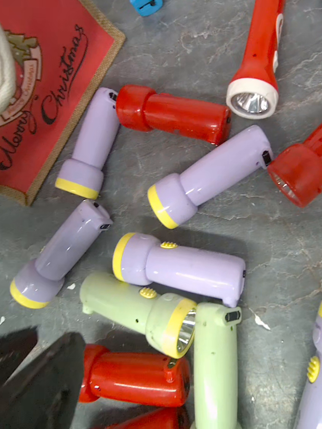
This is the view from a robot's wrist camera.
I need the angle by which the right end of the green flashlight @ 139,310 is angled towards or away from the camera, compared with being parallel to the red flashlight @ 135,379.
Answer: Towards by 3°
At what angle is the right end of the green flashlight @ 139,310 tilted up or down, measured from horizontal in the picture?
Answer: Down by 25°
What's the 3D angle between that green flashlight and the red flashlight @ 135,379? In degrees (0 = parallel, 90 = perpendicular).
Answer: 18°
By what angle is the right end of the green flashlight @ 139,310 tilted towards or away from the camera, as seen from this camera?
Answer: Towards by 37°
